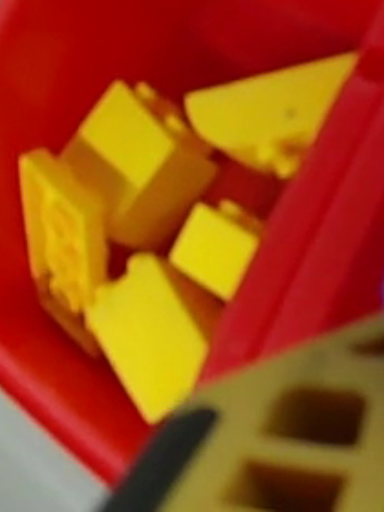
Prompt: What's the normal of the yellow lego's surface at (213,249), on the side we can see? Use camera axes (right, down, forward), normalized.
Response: (-0.51, -0.12, -0.85)

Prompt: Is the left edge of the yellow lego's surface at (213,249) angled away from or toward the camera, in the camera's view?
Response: Away from the camera.

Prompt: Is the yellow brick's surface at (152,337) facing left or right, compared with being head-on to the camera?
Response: Left.

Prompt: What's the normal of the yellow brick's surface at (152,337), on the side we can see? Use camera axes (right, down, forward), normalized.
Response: (-0.52, -0.14, -0.84)

